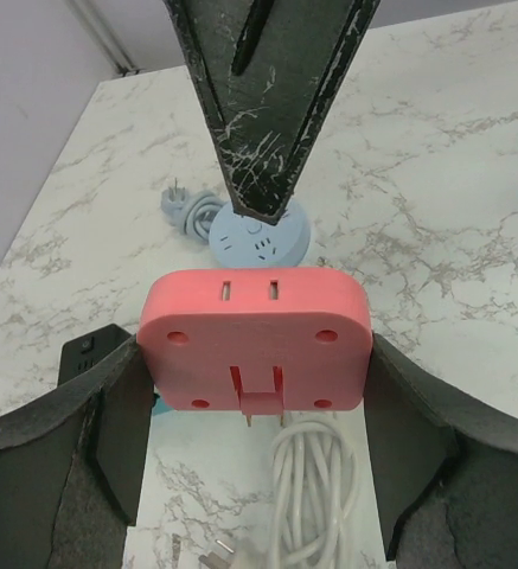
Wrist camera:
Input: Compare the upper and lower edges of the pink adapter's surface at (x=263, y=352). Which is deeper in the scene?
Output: Lower
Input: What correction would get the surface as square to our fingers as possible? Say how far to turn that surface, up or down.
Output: Turn it 5 deg down
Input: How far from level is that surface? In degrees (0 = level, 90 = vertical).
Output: 76 deg
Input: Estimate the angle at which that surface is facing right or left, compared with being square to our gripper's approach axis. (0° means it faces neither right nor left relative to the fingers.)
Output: 1 deg left
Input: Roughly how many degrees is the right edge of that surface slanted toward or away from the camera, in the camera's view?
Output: 2 deg toward
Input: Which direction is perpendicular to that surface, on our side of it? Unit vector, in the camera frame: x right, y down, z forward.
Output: (-0.03, 0.71, -0.70)
